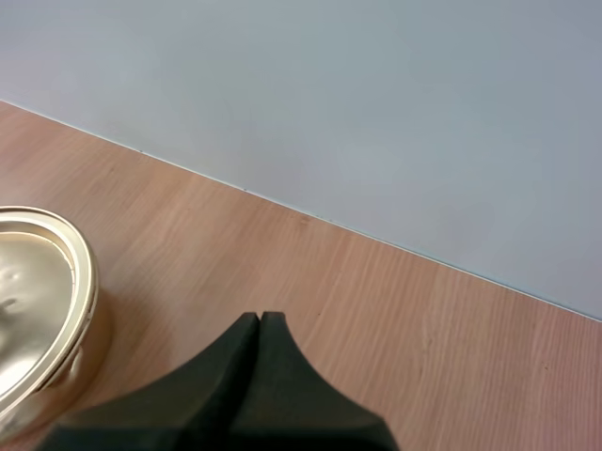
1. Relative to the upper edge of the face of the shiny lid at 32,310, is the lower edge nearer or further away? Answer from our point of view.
Nearer
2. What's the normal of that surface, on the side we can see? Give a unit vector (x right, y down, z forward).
[0.09, -0.62, -0.78]
